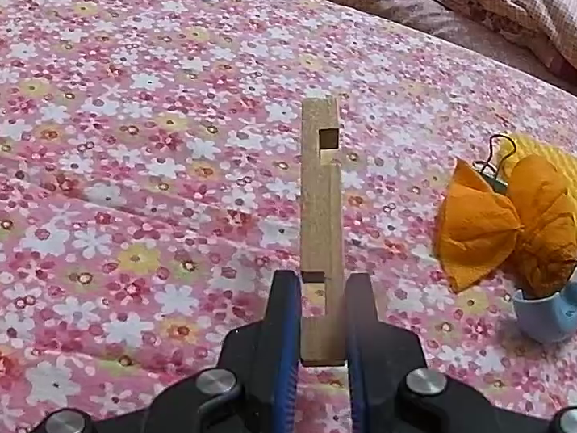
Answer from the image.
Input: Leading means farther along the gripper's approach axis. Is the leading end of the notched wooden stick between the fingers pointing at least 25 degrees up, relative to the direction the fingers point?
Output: yes
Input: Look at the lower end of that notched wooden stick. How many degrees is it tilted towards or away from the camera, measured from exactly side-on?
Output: 26 degrees towards the camera
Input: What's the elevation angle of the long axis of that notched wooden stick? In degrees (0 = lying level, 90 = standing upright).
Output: 13 degrees
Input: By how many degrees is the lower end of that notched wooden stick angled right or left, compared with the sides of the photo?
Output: 2 degrees right
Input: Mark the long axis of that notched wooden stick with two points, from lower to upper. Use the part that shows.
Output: (326,366) and (318,95)
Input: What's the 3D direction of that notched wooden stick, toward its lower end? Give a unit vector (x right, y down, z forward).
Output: x=-0.01, y=0.90, z=-0.44
